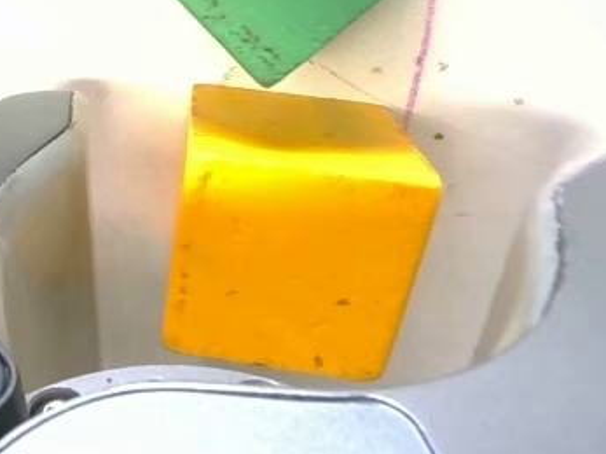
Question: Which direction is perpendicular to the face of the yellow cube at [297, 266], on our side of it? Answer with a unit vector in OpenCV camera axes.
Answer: (0.10, 0.46, -0.88)

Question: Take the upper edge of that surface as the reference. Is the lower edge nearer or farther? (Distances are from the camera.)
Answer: Farther.

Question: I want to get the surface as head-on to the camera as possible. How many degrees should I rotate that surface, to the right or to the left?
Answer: Turn it to the left by 6°.

